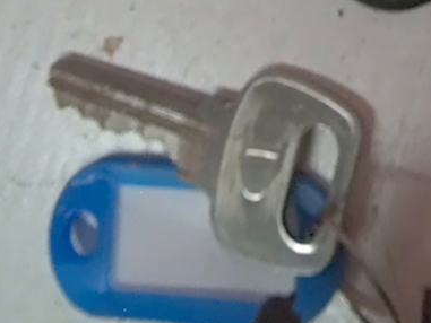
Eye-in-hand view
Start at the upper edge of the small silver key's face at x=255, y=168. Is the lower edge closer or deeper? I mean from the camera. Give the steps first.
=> Normal (right, down, forward): (-0.42, 0.14, -0.90)
Result: Deeper.
